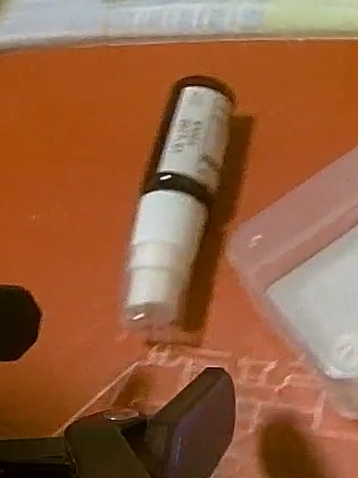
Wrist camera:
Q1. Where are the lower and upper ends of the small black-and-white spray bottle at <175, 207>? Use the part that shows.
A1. <145, 337> and <210, 79>

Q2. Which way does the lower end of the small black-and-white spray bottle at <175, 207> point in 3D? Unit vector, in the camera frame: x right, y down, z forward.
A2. [-0.22, 0.90, -0.39]

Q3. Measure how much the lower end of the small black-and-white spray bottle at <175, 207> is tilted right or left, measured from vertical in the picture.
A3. 14 degrees left

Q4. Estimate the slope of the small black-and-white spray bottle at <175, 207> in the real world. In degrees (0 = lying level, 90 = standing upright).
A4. 3 degrees

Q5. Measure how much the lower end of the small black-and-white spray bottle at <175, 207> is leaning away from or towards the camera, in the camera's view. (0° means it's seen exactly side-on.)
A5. 26 degrees towards

